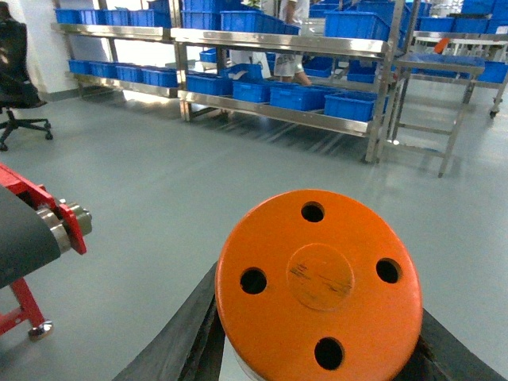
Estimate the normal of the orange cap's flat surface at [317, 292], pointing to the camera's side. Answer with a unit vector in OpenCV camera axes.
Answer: [-0.02, -0.37, -0.93]
